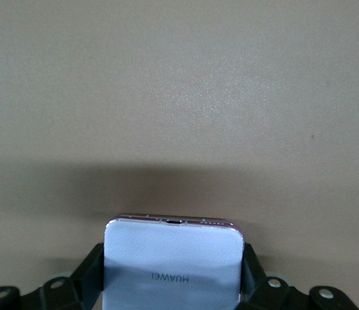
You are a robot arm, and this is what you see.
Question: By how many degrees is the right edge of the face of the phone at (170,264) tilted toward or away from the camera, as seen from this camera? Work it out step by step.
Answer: Normal (right, down, forward): x=-0.06, y=0.01, z=-1.00
Result: Toward the camera by 6 deg

